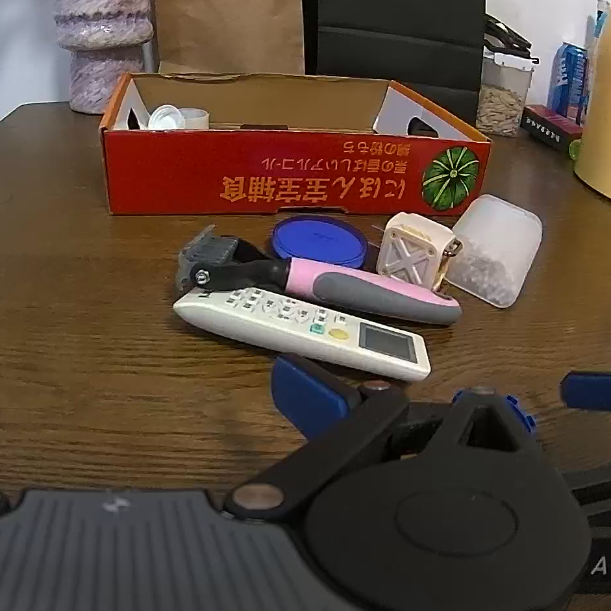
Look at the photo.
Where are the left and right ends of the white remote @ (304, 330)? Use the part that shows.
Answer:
(176, 296) and (432, 361)
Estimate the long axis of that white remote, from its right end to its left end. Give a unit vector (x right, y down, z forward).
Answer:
[-0.97, -0.25, -0.04]
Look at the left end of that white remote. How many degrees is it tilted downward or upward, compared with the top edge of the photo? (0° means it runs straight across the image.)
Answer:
Upward by 14 degrees
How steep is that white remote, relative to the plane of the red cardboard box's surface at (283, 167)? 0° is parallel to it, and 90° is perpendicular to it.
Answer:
20 degrees
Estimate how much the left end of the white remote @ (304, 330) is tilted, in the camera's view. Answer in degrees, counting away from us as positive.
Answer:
-3
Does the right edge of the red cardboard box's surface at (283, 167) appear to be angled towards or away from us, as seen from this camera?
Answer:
Away from us
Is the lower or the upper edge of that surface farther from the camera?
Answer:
The lower edge
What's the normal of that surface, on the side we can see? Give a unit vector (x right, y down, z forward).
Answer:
[0.22, 0.66, -0.72]
